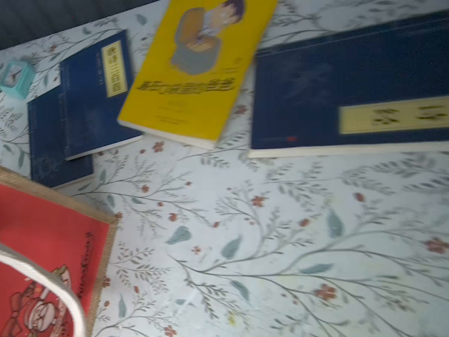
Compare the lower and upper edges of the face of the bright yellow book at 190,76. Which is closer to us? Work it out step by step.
Normal (right, down, forward): [0.02, -0.39, -0.92]
Result: lower
